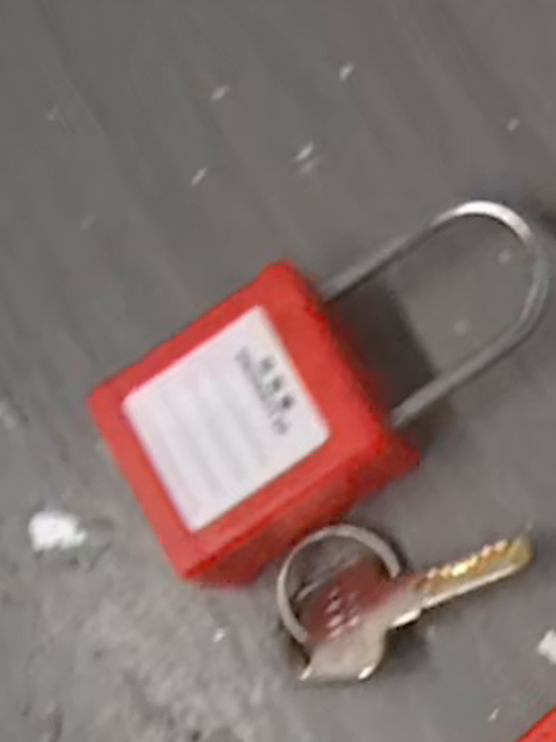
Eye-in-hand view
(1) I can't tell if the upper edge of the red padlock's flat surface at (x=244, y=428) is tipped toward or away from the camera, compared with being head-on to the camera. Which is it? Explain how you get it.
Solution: Normal (right, down, forward): [-0.43, -0.22, -0.88]
Result: away from the camera
